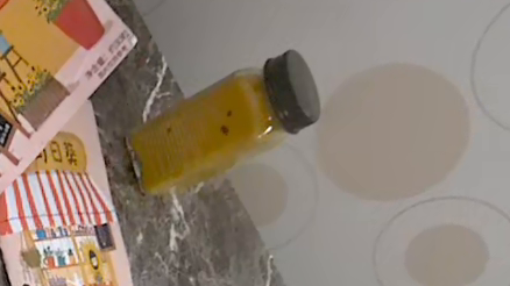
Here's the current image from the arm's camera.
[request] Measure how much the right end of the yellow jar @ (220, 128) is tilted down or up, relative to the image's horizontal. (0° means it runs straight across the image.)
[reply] 27 deg up.
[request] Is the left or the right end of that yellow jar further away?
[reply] The left end.
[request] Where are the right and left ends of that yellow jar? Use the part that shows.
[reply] (314, 80) and (135, 172)
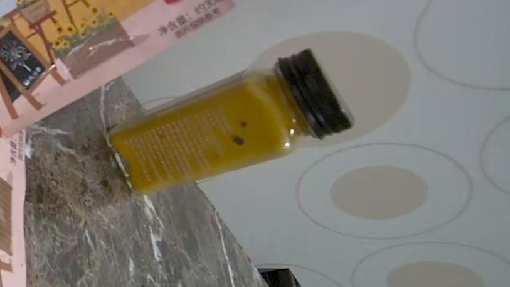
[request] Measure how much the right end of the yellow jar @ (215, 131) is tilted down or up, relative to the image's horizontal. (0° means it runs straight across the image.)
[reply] 20 deg up.
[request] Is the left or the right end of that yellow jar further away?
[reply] The left end.
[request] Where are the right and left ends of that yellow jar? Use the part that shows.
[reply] (334, 87) and (121, 166)
